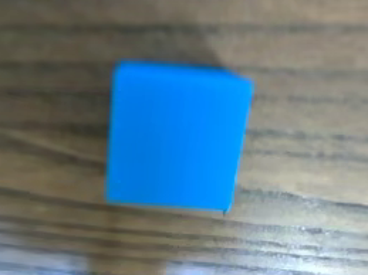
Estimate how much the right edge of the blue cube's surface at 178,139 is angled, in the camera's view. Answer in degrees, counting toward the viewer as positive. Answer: -3
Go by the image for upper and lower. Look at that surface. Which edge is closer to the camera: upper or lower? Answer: upper
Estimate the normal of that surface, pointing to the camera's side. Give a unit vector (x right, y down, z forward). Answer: x=0.07, y=0.15, z=-0.99
